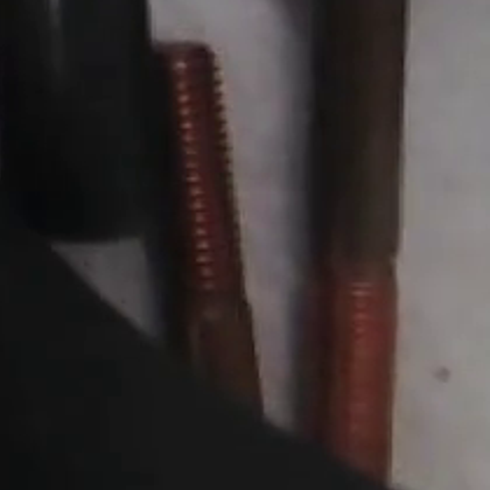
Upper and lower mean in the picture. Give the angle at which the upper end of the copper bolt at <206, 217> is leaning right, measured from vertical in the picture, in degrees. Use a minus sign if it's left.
-6
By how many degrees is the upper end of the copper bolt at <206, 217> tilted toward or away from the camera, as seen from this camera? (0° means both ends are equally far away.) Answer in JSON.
{"direction": "toward", "degrees": 18}
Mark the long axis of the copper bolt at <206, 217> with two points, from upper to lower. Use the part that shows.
<187, 41> and <226, 408>
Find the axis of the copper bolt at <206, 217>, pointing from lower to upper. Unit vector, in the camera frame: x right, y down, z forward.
[-0.04, -0.94, -0.33]
